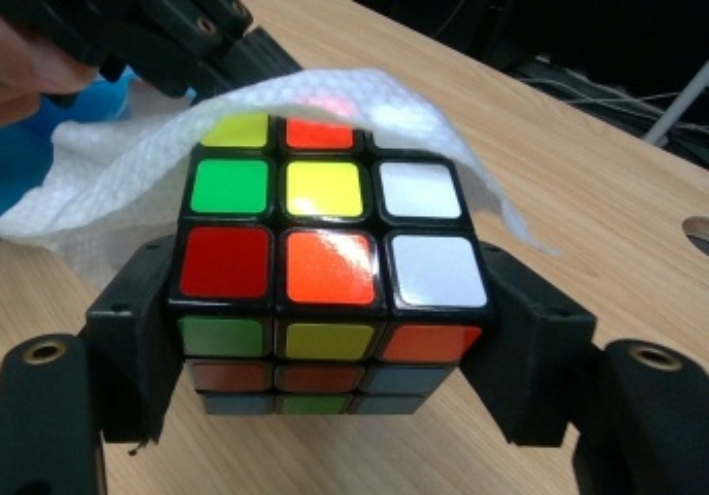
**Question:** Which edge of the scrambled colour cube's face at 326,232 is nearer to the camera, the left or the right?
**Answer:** left

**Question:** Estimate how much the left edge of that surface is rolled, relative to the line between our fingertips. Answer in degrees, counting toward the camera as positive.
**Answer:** 3

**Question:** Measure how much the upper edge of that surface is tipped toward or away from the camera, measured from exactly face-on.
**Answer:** 39° away

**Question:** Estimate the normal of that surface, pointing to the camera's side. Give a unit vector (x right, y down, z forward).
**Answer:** [0.20, -0.59, -0.78]

